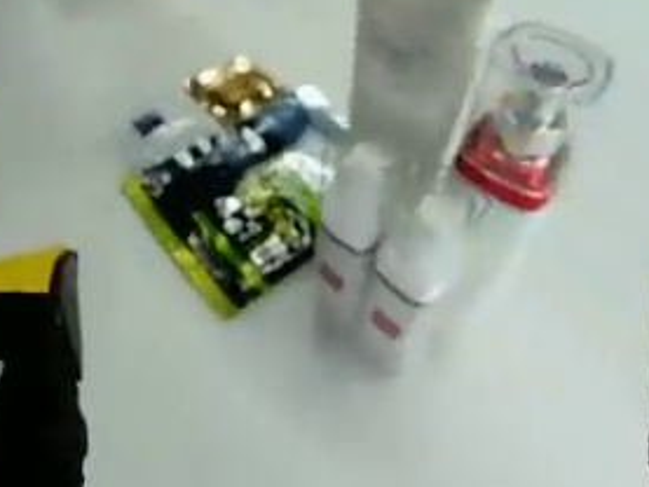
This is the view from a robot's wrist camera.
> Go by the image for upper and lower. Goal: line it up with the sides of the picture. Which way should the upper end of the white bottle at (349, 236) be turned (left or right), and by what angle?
turn it 11° left
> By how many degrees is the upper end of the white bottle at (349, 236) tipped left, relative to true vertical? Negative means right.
-2
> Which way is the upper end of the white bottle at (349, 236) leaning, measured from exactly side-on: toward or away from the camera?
toward the camera
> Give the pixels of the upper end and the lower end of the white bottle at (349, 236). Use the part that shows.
(367, 145) and (331, 327)
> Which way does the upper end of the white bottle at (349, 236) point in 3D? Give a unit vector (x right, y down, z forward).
x=0.10, y=-0.64, z=-0.76
